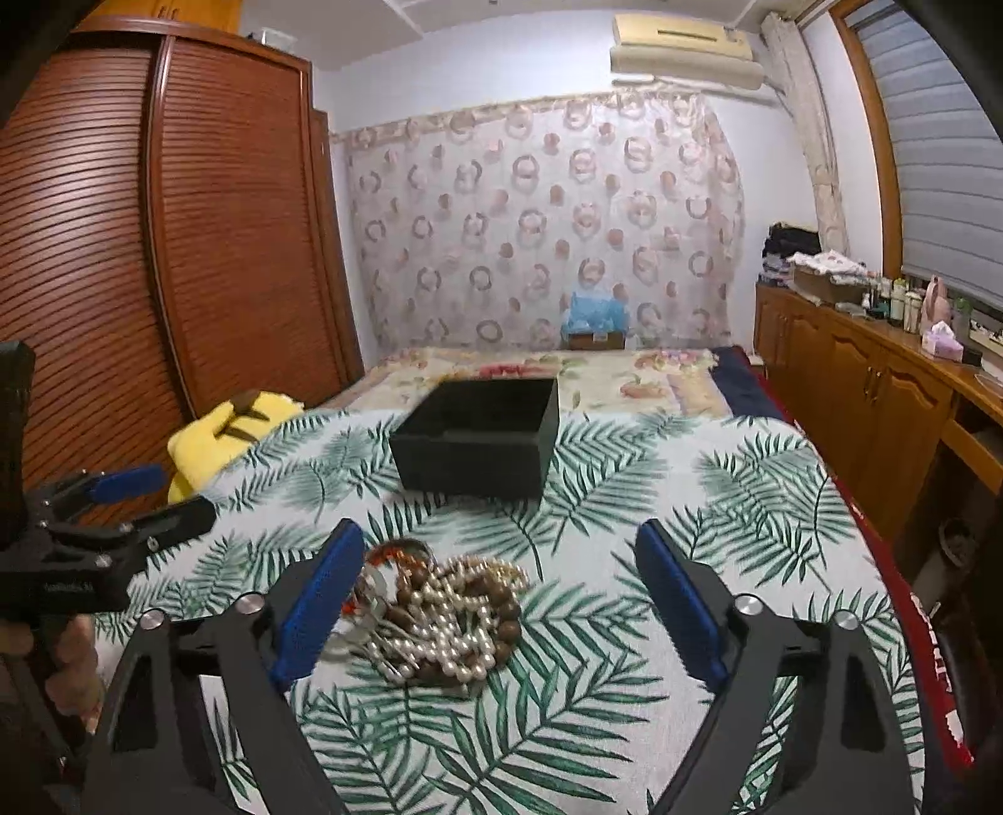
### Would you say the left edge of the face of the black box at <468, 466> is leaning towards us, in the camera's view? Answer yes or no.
No

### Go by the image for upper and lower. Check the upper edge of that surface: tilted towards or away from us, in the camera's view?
Towards

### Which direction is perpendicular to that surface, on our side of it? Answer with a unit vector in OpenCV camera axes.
[-0.24, 0.44, -0.86]

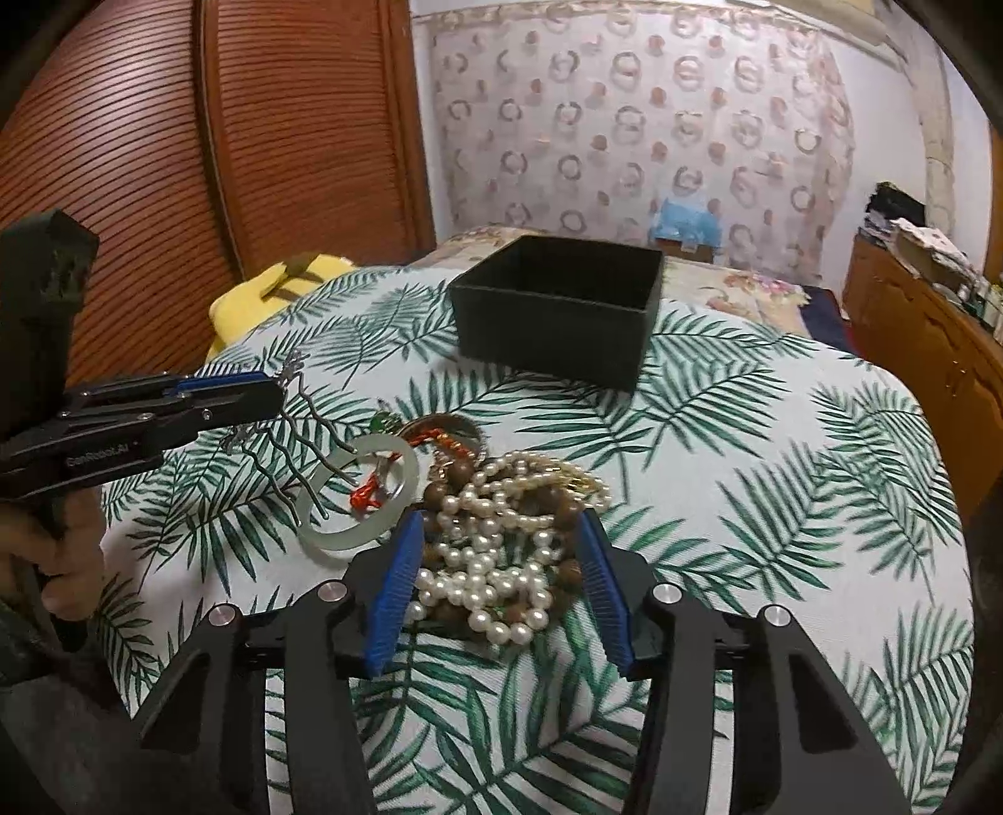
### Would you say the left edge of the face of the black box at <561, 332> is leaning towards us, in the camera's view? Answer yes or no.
No

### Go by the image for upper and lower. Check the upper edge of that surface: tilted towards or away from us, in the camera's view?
Towards

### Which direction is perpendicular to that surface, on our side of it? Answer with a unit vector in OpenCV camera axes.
[-0.44, 0.62, -0.65]

